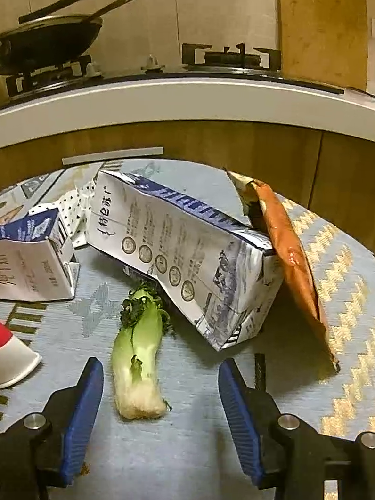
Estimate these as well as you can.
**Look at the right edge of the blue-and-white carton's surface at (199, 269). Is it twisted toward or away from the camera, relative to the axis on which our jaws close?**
toward the camera

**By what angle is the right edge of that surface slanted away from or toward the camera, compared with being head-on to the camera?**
toward the camera by 47 degrees

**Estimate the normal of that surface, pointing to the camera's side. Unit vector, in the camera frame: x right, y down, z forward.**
[-0.76, 0.06, -0.65]

